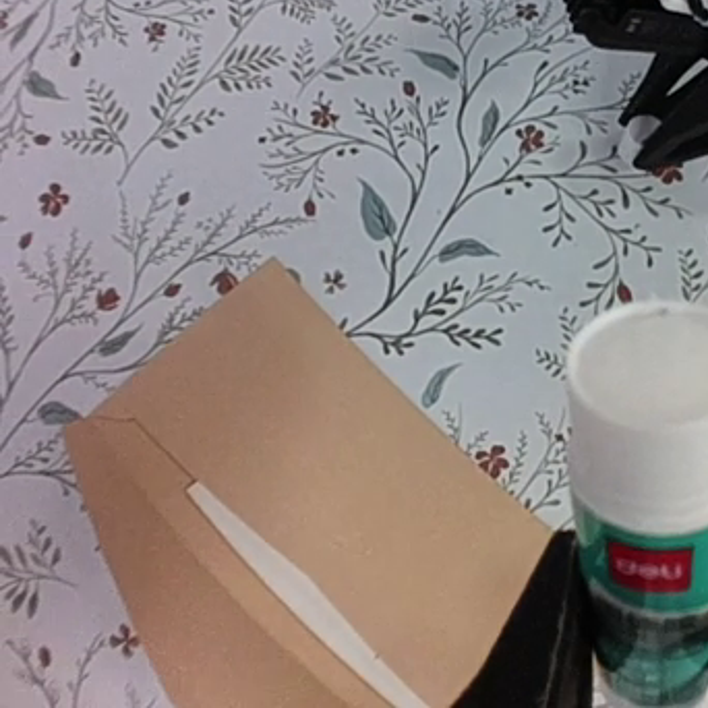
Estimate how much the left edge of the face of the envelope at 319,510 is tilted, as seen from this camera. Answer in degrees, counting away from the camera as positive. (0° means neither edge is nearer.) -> 4
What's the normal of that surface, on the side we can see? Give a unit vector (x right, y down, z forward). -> [-0.01, -0.30, -0.95]
